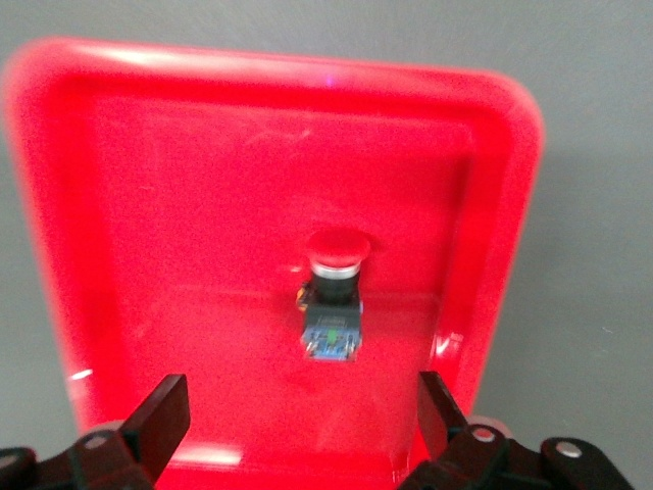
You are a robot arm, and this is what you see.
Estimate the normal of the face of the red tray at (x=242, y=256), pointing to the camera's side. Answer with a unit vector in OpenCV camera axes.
(-0.03, 0.39, -0.92)

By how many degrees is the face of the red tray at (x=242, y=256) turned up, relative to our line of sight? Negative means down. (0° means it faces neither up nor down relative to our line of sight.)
-25

